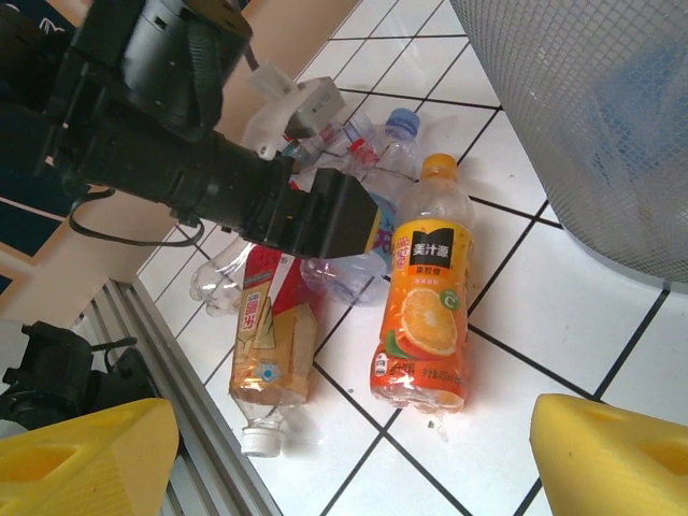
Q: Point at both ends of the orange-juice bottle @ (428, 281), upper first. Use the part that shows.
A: (441, 154) and (414, 410)
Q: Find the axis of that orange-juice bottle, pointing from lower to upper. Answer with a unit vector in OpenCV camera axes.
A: [0.19, -0.85, 0.49]
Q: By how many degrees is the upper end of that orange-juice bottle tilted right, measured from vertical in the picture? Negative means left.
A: 6
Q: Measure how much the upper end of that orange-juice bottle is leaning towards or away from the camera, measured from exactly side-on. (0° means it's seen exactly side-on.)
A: Away by 31 degrees
